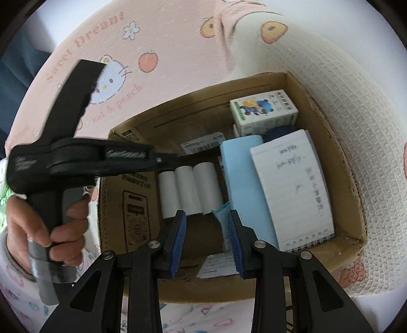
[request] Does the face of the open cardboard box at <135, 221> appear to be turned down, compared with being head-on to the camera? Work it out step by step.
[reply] Normal (right, down, forward): [0.93, -0.27, -0.24]
Result: Nope
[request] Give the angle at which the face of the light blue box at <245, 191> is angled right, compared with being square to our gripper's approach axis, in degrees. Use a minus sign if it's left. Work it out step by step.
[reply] Normal (right, down, forward): [-0.42, -0.20, -0.88]
Fingers: [0.01, -0.21, 0.98]
Result: -27
